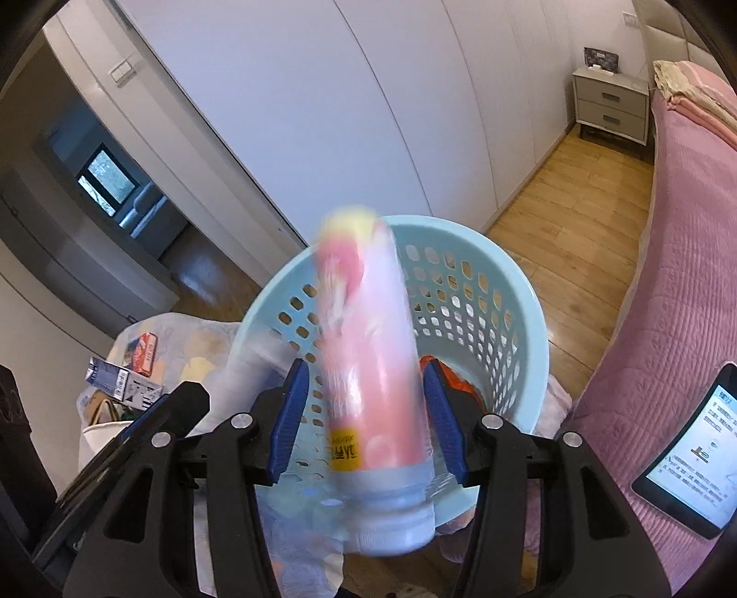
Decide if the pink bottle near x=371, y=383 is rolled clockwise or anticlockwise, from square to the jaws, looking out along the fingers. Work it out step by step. Ends: upper x=348, y=208; lower x=396, y=554
Axis, lower to upper (right, down, forward): (-0.13, -0.90, 0.41)
Fingers: (0.00, -0.26, 0.97)
Result: Anticlockwise
